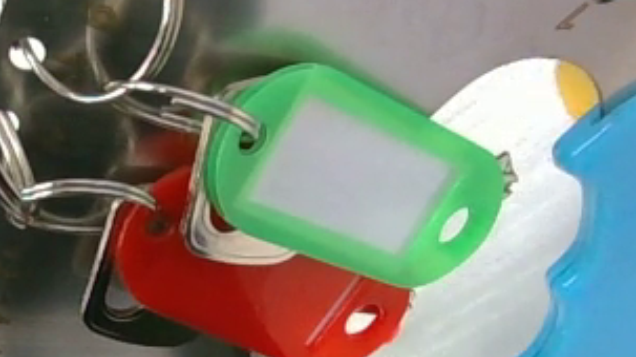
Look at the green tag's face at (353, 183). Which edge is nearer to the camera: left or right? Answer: the left edge
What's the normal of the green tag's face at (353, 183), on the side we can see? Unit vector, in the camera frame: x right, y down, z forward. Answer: (0.45, 0.27, -0.85)
